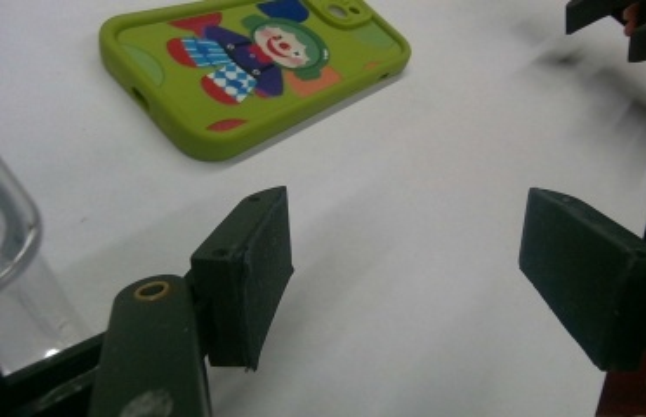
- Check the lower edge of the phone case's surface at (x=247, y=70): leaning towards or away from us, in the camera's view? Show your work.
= Normal (right, down, forward): (0.28, -0.49, -0.83)
Result: towards
